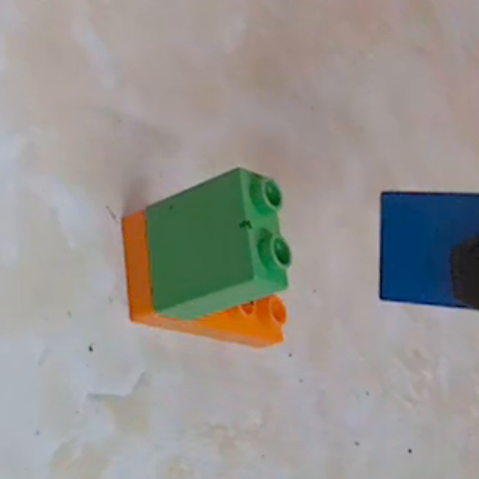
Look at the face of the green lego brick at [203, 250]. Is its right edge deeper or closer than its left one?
Closer.
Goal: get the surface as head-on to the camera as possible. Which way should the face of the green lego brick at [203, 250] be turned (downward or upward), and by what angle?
Turn it downward by 8°.
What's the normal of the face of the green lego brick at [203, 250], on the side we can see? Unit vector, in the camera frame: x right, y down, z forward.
x=-0.64, y=-0.12, z=-0.76
